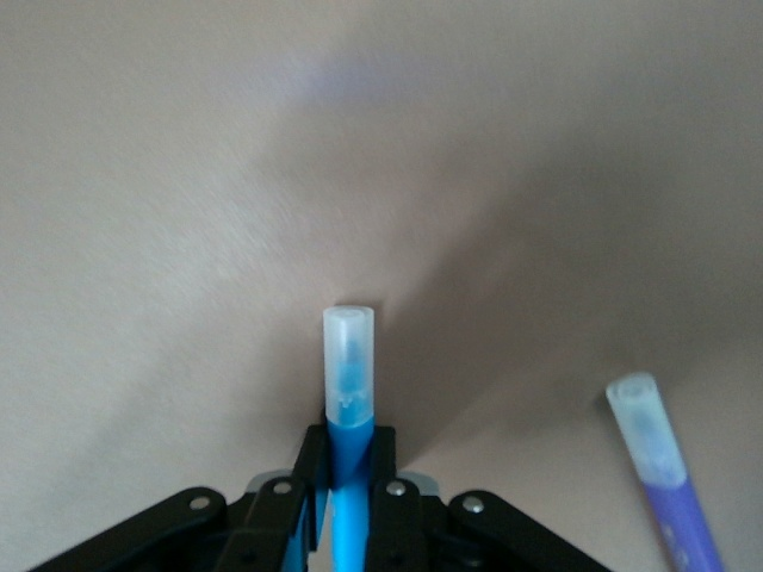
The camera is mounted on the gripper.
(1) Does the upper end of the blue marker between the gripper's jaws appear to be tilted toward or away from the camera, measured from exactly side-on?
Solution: Toward.
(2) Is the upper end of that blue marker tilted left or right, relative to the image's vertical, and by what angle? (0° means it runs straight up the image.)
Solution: 0°.
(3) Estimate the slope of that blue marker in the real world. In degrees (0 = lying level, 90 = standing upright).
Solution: 6°.
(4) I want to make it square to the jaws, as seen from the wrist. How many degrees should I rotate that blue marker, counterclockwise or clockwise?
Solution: Turn it 1° counterclockwise.
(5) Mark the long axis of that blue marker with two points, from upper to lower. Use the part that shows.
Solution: (350,306) and (350,571)
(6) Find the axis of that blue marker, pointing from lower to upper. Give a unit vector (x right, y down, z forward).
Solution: [0.01, -1.00, -0.10]
